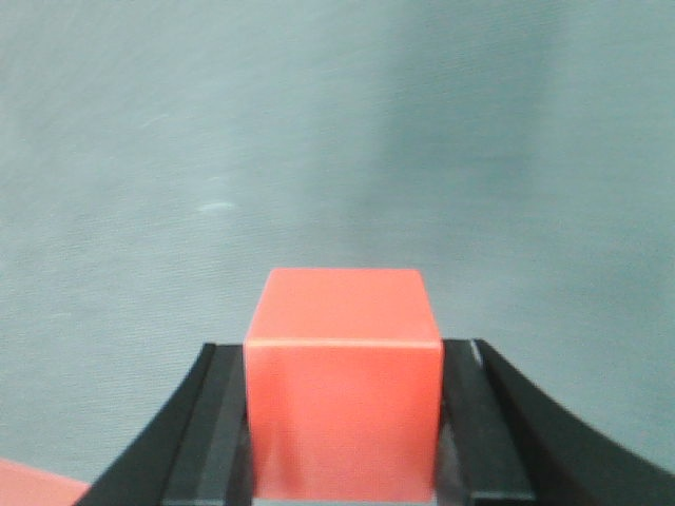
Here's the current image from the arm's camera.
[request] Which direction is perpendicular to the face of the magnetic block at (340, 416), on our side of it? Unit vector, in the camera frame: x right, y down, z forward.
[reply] [0.01, 0.33, -0.94]
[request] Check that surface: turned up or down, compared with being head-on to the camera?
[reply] Down.
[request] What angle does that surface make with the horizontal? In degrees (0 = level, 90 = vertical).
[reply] 18°.
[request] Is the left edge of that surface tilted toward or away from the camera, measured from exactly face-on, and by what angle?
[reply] Toward by 1°.
